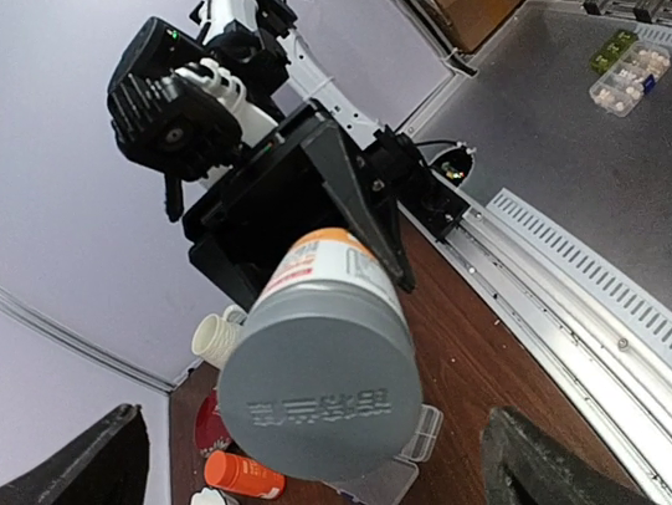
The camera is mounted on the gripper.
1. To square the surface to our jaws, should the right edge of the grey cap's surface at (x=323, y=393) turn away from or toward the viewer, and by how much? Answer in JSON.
{"turn": "away", "degrees": 4}
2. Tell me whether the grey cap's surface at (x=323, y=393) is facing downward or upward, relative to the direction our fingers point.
Up.
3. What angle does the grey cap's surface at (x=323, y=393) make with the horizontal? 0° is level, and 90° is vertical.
65 degrees.
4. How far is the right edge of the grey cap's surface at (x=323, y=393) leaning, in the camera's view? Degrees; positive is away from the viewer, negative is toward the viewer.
-4
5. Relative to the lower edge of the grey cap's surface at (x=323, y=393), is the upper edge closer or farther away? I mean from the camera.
Closer.
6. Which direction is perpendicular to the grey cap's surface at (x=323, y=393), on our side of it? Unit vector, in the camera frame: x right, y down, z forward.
(-0.03, 0.25, -0.97)
